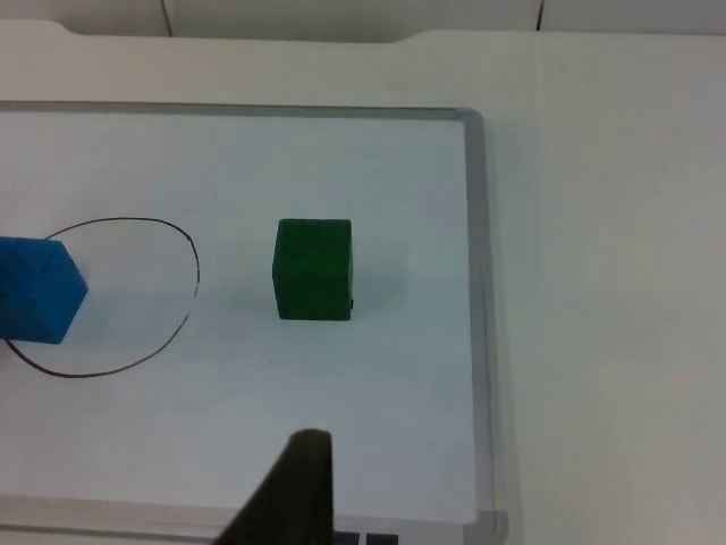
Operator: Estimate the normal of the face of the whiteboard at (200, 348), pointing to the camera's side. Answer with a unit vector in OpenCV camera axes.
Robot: [-0.04, -0.66, -0.75]
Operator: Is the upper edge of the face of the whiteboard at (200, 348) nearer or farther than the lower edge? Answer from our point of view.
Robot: farther
